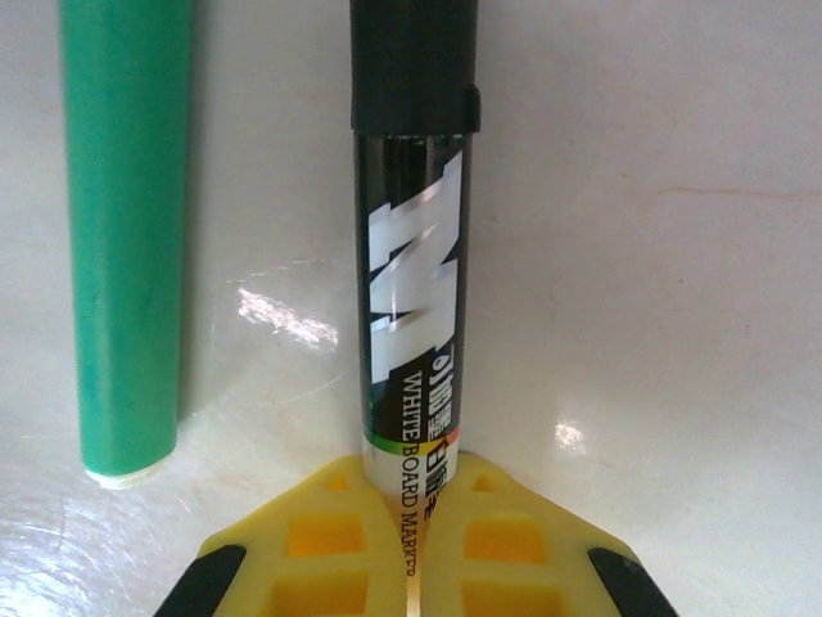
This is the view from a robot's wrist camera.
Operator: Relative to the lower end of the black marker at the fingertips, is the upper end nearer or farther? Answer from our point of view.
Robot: nearer
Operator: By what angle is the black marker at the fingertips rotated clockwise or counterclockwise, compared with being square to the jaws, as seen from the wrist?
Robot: 0°
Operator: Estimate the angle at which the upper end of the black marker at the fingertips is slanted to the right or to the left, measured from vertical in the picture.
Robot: 0°
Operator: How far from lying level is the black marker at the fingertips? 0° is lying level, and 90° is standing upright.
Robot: 2°
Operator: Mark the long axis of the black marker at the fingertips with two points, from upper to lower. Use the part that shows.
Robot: (413, 0) and (412, 575)
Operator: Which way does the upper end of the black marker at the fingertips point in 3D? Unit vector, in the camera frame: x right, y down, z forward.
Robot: x=0.00, y=-0.94, z=-0.33
